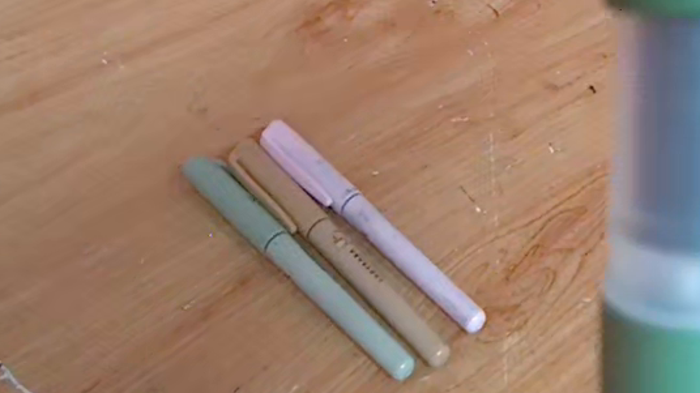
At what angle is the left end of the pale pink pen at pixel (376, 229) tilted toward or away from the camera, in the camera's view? 27° away from the camera
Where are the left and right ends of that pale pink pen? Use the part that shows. (265, 128) and (482, 326)
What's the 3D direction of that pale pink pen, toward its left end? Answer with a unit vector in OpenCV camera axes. [-0.66, -0.59, 0.48]
